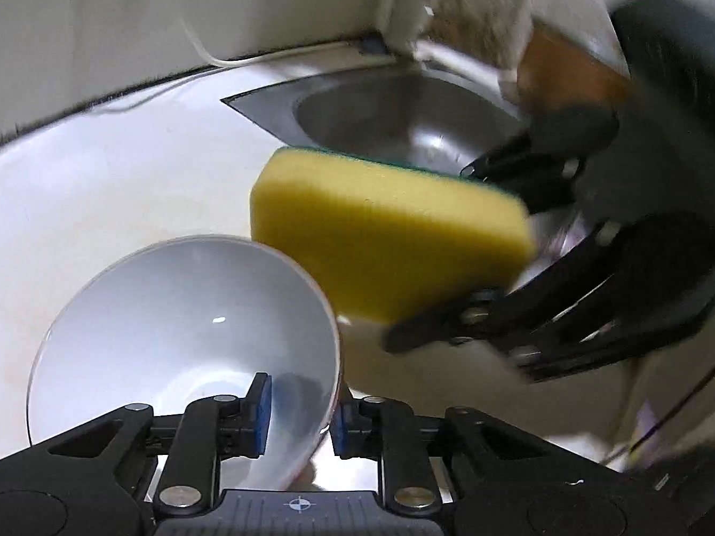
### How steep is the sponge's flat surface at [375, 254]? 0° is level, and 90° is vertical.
88°

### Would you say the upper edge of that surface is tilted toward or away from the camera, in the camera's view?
Toward the camera

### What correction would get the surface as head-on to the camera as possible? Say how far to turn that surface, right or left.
Turn it right by 13°

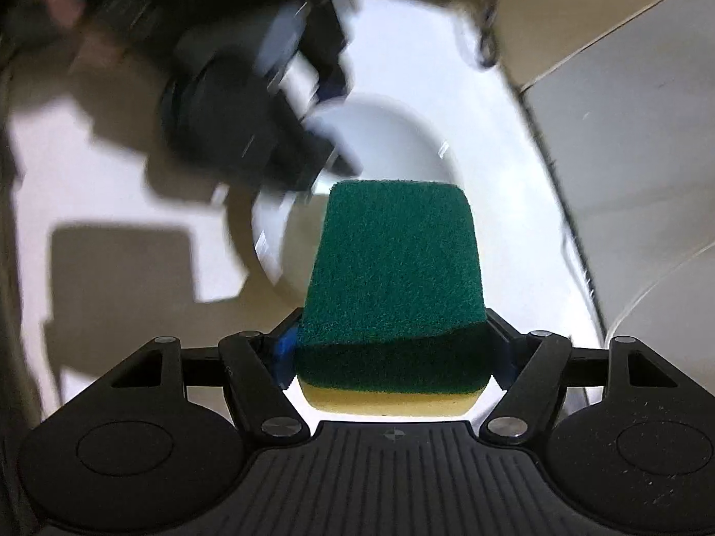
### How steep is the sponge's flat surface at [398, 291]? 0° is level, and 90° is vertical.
34°

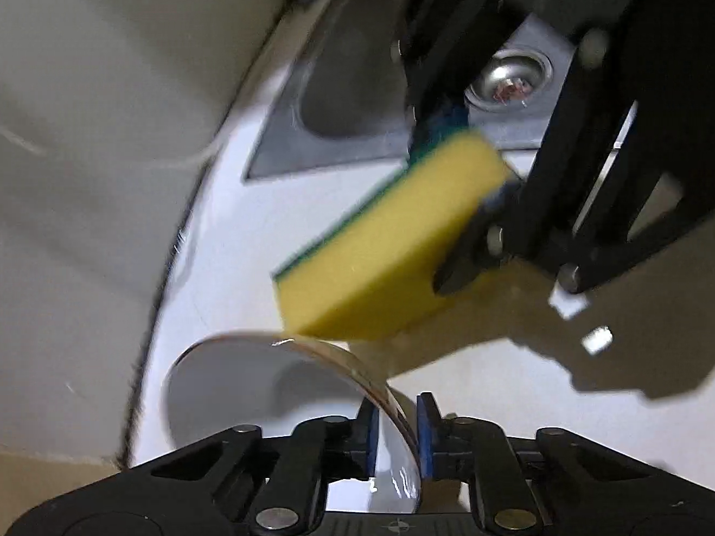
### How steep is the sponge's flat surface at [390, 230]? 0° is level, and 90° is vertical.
15°

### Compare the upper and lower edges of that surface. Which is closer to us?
The lower edge

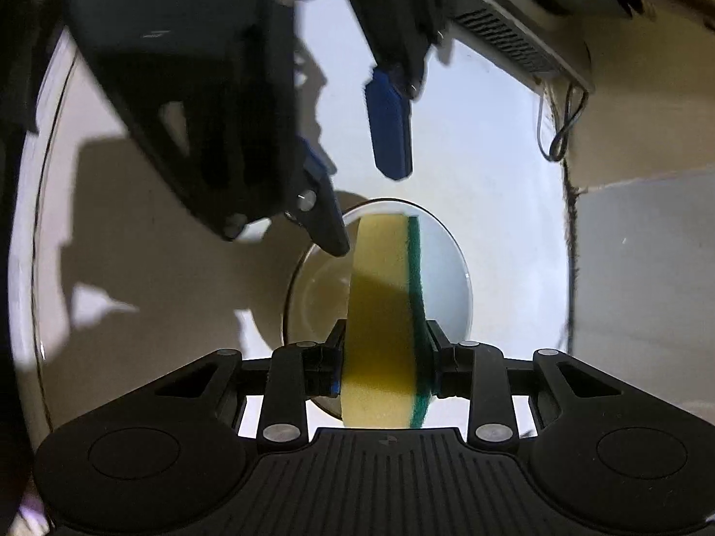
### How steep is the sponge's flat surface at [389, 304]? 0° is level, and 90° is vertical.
55°

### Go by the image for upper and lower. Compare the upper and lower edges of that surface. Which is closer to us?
The lower edge

